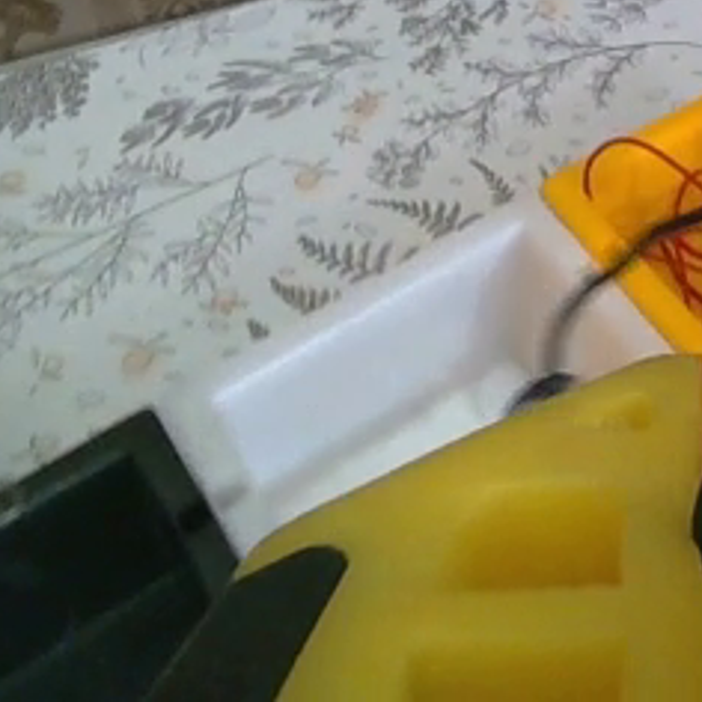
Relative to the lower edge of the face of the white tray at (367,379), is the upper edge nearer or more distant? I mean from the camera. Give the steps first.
Normal (right, down, forward): (0.50, 0.73, -0.46)
Result: Nearer
